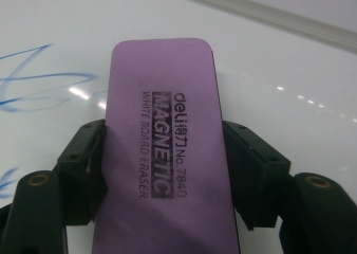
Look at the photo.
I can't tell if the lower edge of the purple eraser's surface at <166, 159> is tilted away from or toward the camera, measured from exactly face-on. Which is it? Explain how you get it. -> Normal (right, down, forward): x=0.07, y=-0.35, z=-0.94
Result: toward
